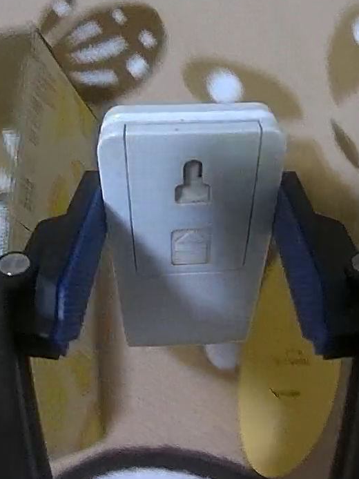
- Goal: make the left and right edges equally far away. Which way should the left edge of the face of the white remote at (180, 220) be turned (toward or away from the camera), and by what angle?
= Turn it 2° away from the camera.
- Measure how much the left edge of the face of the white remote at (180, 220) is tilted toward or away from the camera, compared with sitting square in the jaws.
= 2° toward.
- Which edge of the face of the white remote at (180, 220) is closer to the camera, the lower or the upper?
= Upper.
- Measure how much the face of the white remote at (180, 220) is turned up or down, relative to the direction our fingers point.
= 2° down.
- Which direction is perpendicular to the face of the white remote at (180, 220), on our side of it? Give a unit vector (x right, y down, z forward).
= (0.03, 0.63, -0.78)
